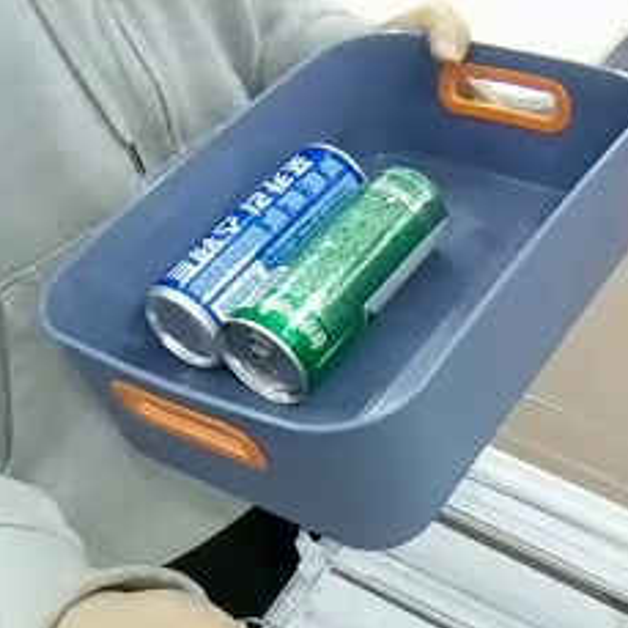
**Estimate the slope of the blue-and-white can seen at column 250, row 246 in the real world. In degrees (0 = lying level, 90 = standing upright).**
3 deg

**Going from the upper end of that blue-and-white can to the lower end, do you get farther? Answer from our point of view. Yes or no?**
no

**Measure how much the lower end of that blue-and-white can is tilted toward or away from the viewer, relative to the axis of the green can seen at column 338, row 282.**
2 deg toward the viewer

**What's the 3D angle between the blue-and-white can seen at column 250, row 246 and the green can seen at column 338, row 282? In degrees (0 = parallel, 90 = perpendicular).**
2 deg

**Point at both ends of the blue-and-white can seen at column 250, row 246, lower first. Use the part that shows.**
column 159, row 341 and column 345, row 153

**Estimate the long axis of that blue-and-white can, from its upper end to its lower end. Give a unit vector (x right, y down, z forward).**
x=-0.55, y=0.64, z=-0.54

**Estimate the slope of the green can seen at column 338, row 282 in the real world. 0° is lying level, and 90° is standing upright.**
1 deg

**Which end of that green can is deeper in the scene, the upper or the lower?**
the upper end

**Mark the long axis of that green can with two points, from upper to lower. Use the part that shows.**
column 432, row 182 and column 247, row 385

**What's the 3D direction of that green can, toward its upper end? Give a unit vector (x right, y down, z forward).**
x=0.57, y=-0.65, z=0.51

